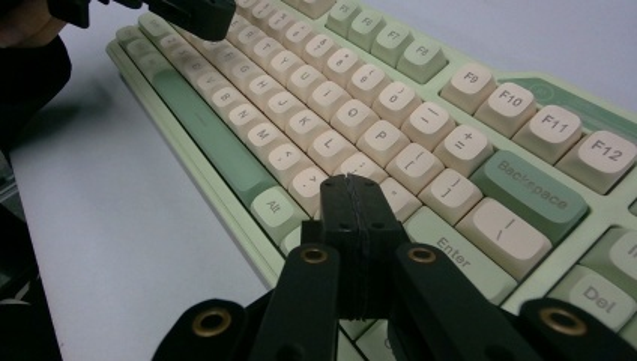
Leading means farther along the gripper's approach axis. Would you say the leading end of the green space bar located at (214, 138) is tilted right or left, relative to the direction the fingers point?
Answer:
Left.
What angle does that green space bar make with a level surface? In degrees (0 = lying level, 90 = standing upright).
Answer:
0°.
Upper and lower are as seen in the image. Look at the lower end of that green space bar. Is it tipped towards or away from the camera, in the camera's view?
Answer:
Towards the camera.
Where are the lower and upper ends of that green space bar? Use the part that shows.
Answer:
(263, 196) and (158, 73)
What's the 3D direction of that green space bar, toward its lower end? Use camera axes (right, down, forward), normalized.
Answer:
x=0.63, y=0.61, z=-0.48
